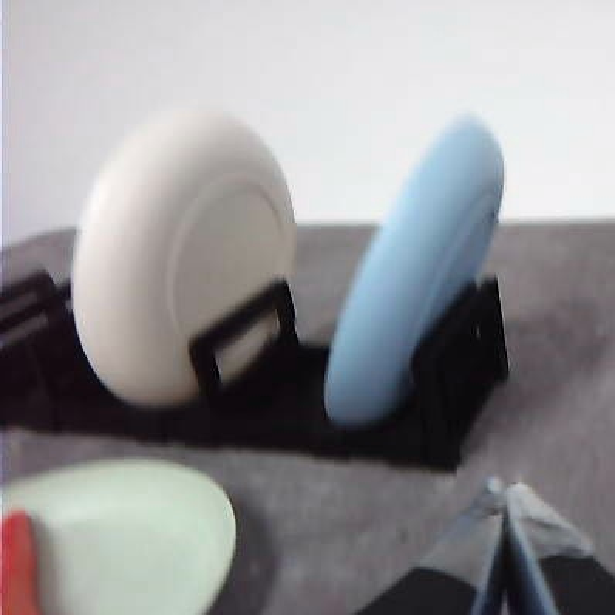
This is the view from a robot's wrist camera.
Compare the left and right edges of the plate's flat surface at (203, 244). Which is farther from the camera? The right edge.
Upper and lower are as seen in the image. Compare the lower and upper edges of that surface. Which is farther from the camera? The lower edge.
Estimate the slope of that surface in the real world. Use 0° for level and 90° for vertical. 74 deg.
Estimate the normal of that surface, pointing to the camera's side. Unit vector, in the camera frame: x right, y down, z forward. x=0.87, y=0.27, z=-0.42
